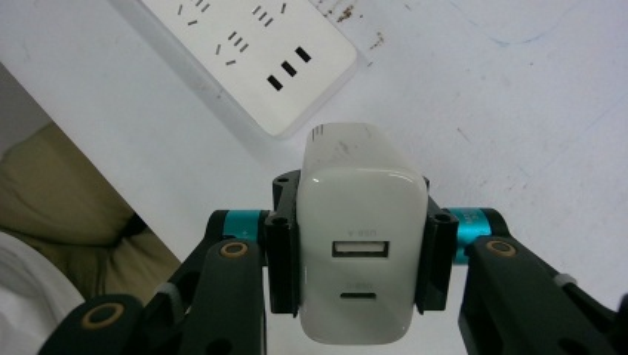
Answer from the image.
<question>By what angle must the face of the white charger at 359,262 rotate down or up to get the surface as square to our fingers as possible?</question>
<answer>turn it 1 degree up</answer>
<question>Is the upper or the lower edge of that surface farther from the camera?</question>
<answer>lower</answer>
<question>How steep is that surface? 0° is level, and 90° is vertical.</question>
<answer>18 degrees</answer>
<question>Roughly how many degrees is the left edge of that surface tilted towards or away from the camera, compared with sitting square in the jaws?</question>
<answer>1 degree away</answer>
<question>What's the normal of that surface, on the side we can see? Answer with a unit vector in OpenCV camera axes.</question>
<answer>(-0.01, 0.33, -0.94)</answer>
